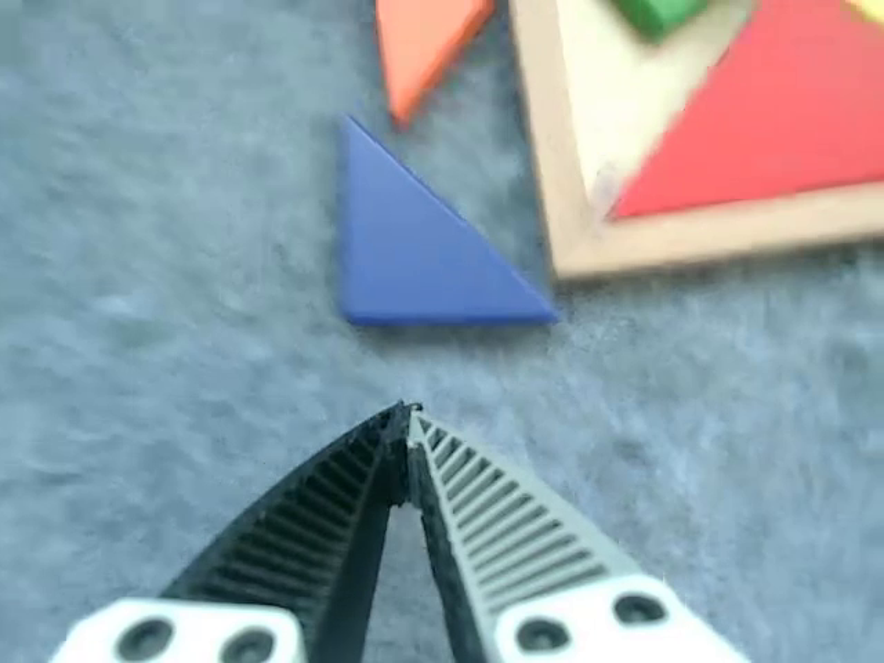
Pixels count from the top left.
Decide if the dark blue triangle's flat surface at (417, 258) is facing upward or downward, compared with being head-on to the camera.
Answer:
Up
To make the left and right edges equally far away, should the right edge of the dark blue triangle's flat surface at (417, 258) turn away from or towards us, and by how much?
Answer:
Turn it away from us by 5°
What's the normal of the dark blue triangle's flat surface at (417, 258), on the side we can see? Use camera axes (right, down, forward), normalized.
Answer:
x=-0.05, y=-0.09, z=-0.99
